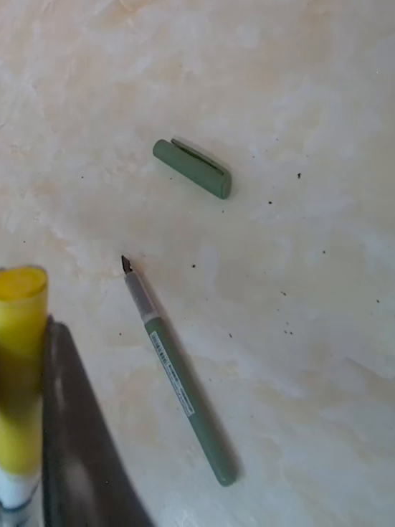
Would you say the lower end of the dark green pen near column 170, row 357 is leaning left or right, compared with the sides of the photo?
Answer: right
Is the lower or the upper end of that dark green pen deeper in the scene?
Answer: upper
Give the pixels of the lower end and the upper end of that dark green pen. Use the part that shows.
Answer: column 232, row 483 and column 121, row 256
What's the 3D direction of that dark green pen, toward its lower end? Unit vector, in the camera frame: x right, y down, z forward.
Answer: [0.48, 0.79, -0.38]
